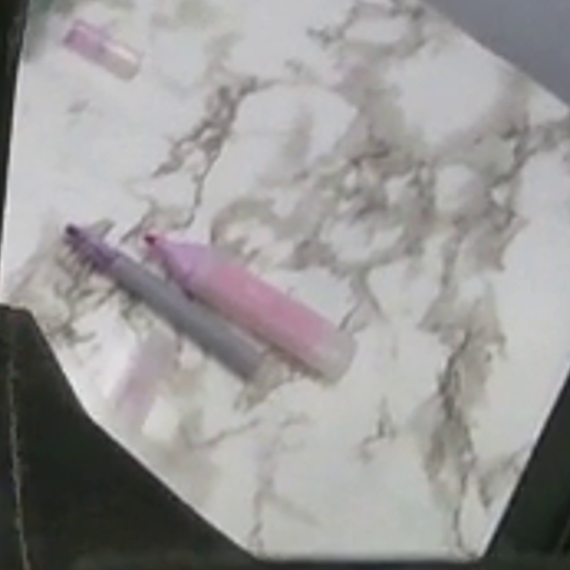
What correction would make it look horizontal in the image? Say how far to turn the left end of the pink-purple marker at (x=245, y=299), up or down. Turn it down by 32 degrees.
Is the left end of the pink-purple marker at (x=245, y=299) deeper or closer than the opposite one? Closer.
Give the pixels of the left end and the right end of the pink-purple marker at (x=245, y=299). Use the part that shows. (x=145, y=237) and (x=348, y=363)
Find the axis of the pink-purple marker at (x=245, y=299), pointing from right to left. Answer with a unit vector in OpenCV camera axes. [-0.83, -0.52, -0.20]
